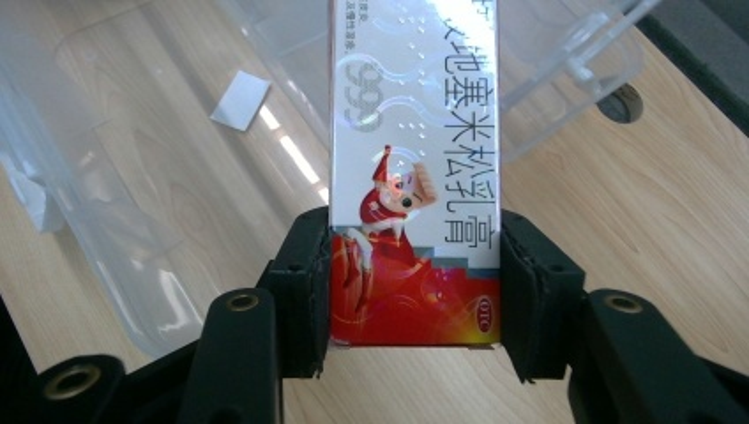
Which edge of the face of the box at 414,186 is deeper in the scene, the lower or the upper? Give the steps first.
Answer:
Normal (right, down, forward): x=-0.01, y=-0.09, z=-1.00
Result: the upper edge
